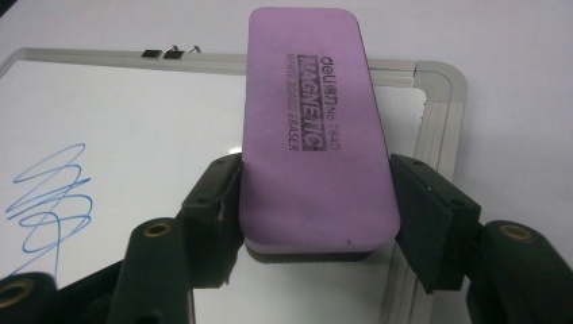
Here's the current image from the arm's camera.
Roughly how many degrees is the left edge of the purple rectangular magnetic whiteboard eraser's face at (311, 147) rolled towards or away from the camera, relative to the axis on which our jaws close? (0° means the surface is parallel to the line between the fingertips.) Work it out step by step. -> Normal (right, down, forward): [0.02, -0.46, -0.89]
Line between the fingertips: [1.00, 0.01, 0.01]
Result: Towards by 1 degree
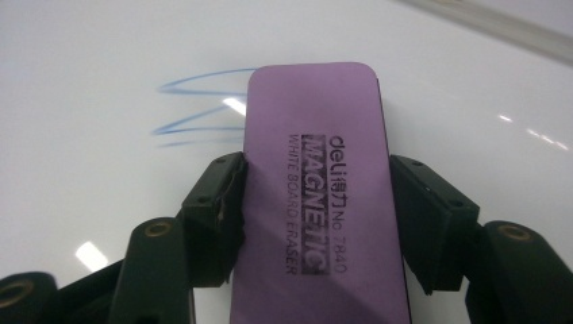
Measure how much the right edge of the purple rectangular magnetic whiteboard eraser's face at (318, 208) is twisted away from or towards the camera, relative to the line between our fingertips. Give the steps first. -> Normal (right, down, forward): [-0.09, -0.39, -0.92]
Line between the fingertips: [1.00, 0.01, 0.01]
Result: Towards by 5 degrees
